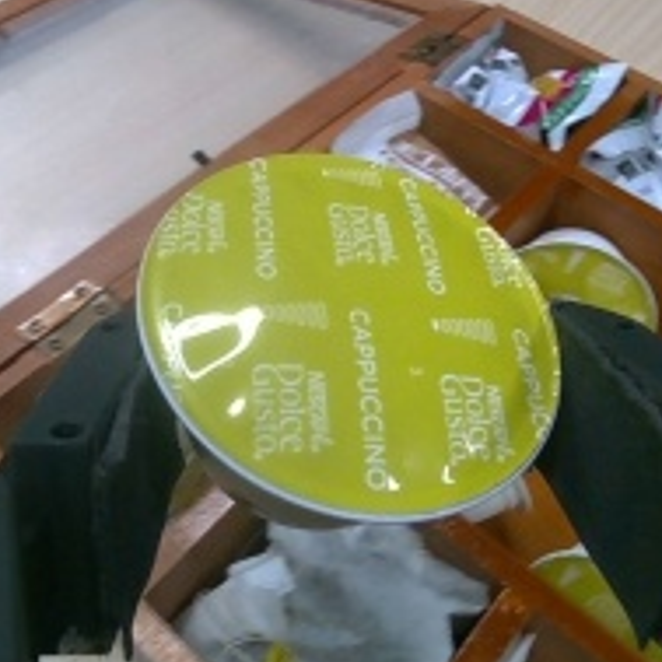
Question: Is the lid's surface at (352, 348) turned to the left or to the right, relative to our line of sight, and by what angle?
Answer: Right by 14 degrees.

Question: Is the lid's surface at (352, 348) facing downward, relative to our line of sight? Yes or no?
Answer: No.

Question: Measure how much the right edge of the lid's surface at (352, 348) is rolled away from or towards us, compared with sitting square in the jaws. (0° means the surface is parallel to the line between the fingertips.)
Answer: Away by 8 degrees.

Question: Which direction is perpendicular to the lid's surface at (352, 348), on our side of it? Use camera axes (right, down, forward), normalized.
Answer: (0.18, -0.52, -0.83)

